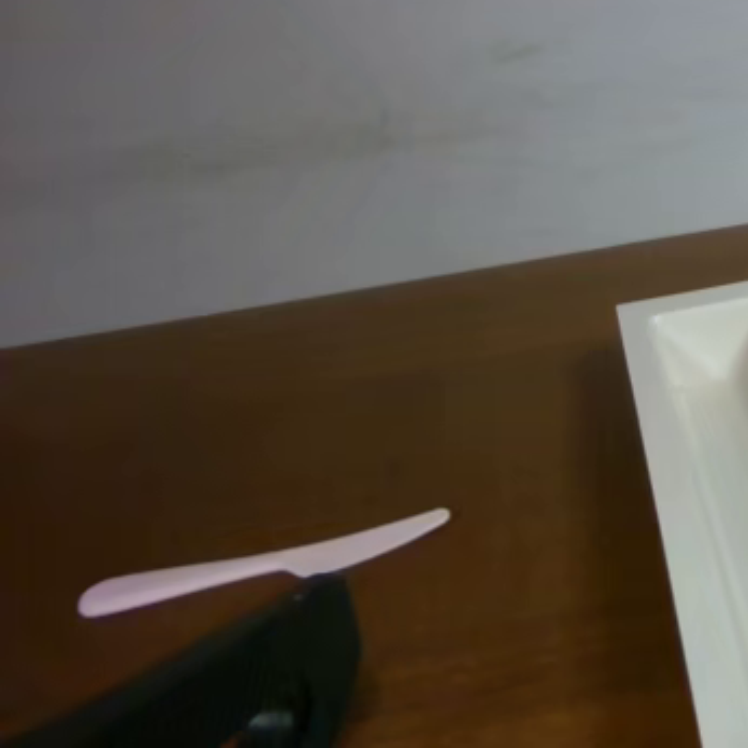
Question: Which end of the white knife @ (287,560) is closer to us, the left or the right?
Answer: Right.

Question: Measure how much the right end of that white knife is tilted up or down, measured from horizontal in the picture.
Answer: Up by 11 degrees.

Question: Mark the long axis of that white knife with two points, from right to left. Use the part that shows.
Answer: (451,527) and (78,602)

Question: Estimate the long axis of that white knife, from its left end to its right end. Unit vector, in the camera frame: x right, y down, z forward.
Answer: x=0.93, y=-0.18, z=-0.32

